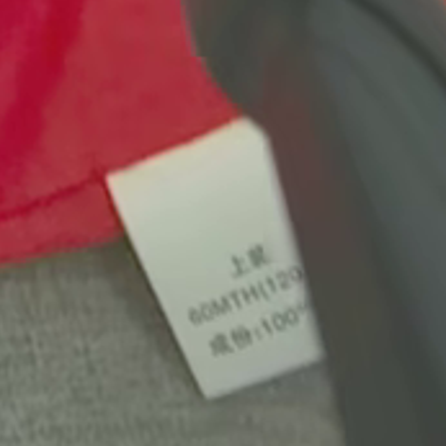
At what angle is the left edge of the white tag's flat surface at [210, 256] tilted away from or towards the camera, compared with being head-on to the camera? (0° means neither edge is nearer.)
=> 12° towards the camera
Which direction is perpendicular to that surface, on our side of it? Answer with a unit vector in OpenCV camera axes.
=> (0.22, -0.10, -0.97)
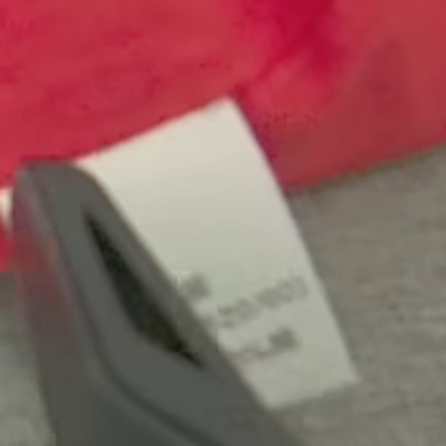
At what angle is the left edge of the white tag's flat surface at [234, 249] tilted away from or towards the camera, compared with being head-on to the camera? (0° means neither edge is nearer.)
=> 9° towards the camera
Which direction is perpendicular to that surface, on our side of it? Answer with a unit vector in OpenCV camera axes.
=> (0.15, 0.15, -0.98)
